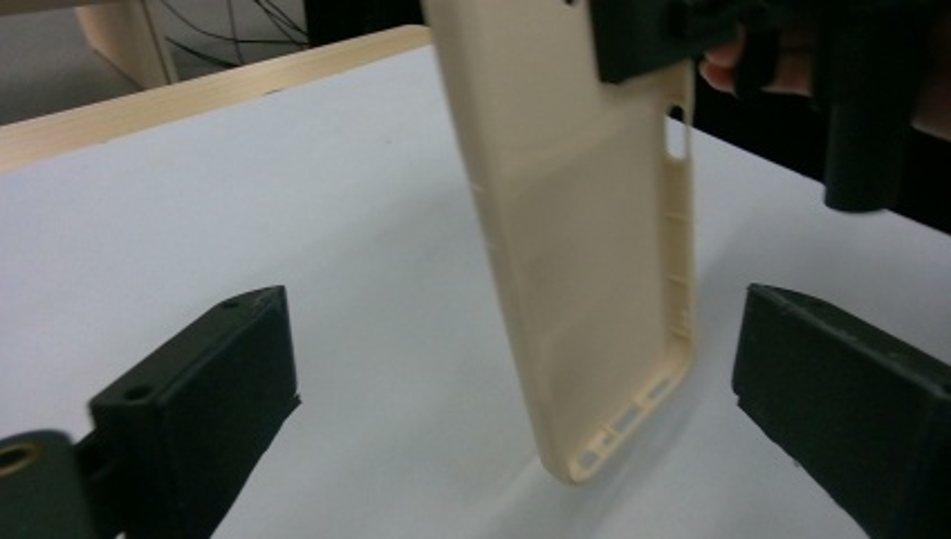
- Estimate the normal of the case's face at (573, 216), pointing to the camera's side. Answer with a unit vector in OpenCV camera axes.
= (0.57, 0.29, -0.77)
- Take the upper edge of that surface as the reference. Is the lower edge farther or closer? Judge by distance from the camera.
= farther
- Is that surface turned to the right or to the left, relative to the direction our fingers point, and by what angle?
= 35° right
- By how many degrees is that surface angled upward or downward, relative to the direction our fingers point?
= 3° down
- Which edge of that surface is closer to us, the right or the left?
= left
